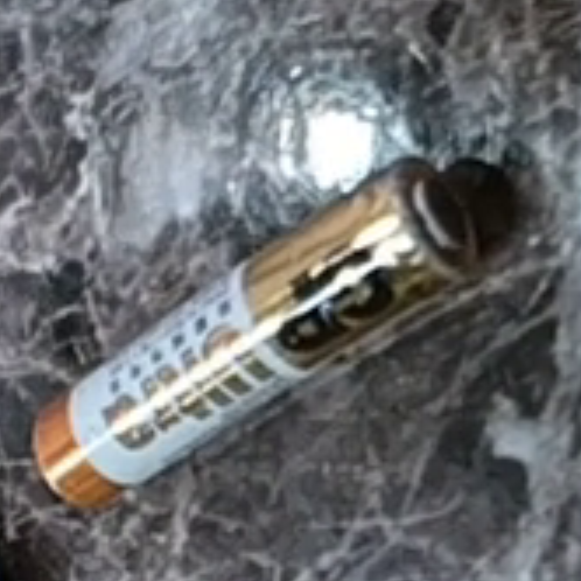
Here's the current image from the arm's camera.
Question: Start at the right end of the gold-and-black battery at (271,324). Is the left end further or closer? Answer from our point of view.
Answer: Further

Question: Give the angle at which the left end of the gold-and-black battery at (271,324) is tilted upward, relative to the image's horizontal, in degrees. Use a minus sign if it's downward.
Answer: -35

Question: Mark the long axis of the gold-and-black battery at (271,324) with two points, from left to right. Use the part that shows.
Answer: (48,488) and (502,173)

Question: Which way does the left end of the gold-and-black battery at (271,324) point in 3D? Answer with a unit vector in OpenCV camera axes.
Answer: x=-0.73, y=0.48, z=0.49

